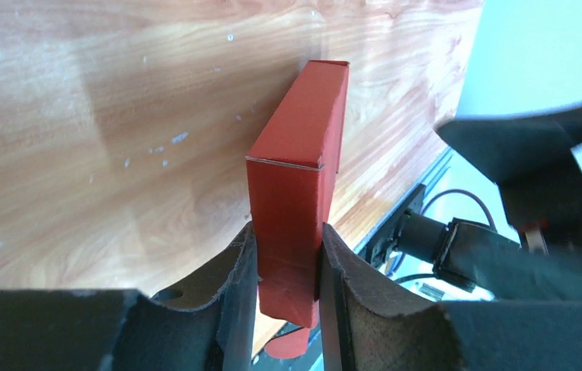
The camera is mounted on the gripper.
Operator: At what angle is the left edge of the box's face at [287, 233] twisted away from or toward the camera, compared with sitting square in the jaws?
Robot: 13 degrees away from the camera
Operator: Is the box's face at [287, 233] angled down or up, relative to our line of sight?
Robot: Down
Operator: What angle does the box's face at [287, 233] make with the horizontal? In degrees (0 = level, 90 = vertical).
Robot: 65 degrees
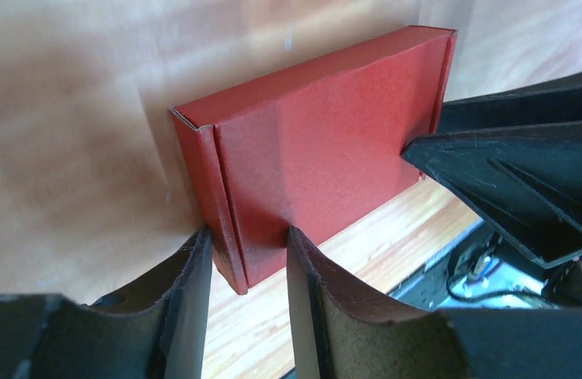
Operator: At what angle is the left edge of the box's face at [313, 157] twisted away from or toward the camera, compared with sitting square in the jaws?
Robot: 32 degrees toward the camera
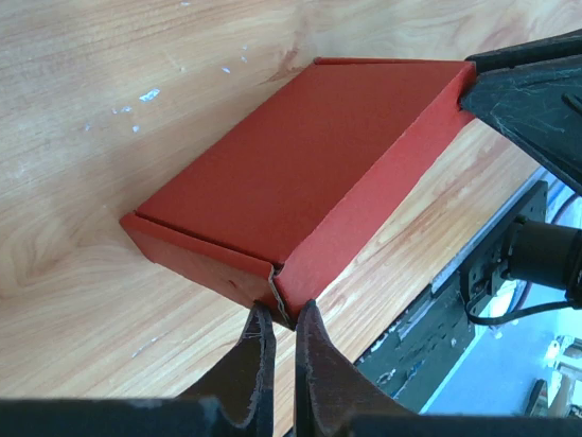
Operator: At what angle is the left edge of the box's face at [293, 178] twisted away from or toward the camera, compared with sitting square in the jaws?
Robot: 19 degrees away from the camera
